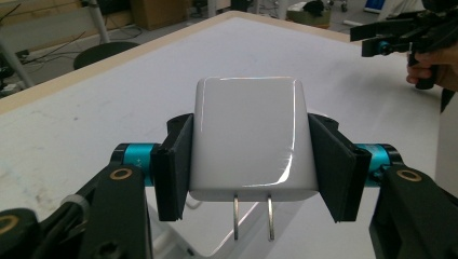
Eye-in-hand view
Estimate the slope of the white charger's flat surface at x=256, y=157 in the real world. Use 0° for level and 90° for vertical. 26 degrees
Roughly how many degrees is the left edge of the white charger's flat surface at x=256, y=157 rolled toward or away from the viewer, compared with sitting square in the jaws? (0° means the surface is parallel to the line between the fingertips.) away from the viewer by 2 degrees
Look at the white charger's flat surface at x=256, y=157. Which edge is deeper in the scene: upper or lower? the upper edge
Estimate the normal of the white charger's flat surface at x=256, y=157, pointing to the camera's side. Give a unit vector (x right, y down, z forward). x=-0.04, y=-0.39, z=-0.92
